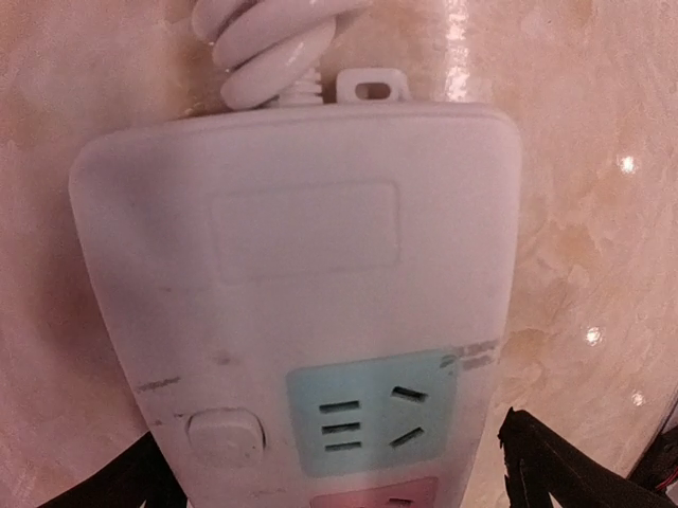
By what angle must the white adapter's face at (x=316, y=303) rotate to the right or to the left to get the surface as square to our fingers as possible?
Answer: Turn it 7° left.
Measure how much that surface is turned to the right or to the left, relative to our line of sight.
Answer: 5° right.
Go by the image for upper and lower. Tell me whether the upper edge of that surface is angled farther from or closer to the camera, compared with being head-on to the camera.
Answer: Closer.
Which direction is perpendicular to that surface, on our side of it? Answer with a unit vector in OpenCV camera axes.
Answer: (0.13, 0.32, -0.94)
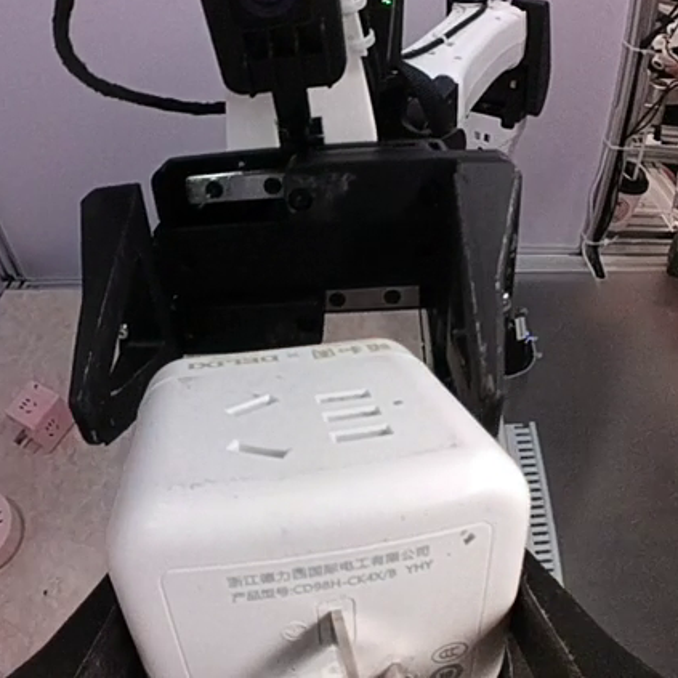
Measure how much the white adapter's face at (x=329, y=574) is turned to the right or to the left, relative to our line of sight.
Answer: 12° right.
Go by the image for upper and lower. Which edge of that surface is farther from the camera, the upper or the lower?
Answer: Lower.
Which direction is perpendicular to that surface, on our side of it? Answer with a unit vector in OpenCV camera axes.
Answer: (0.18, 0.24, -0.95)
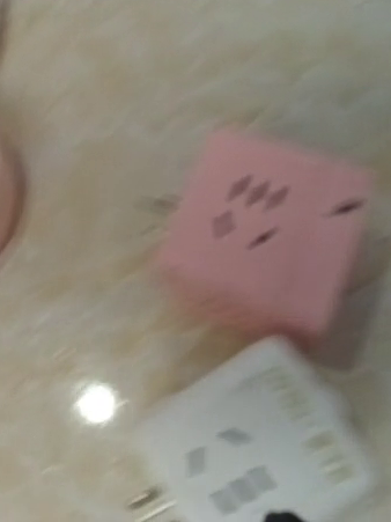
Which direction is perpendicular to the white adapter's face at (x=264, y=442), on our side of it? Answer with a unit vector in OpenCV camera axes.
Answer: (-0.10, -0.35, -0.93)
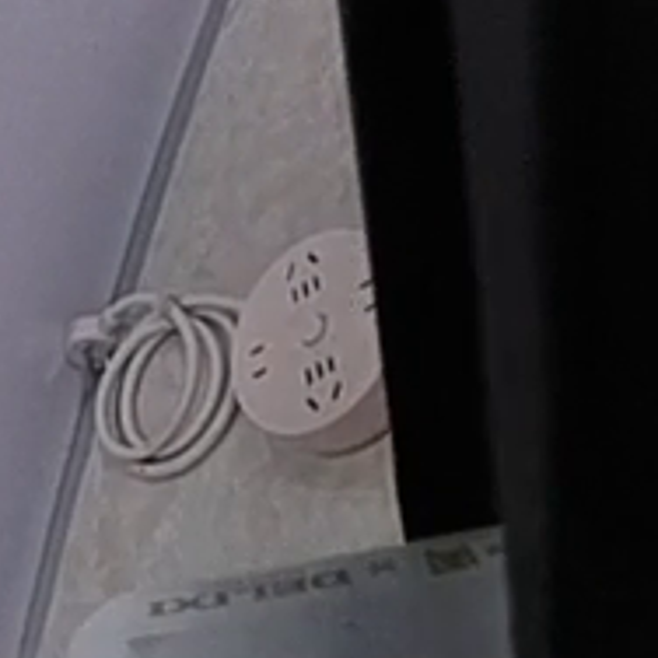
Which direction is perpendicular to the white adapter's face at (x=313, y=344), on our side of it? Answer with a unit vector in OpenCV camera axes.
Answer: (-0.62, -0.36, -0.70)
